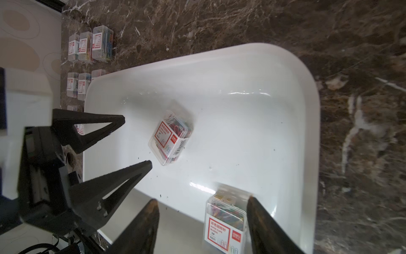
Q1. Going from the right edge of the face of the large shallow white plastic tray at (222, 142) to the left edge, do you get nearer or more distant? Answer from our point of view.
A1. more distant

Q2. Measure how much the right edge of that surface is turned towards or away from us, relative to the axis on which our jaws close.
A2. 30 degrees towards

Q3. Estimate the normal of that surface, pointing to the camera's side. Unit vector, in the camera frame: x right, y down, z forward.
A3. (-0.50, 0.02, -0.87)

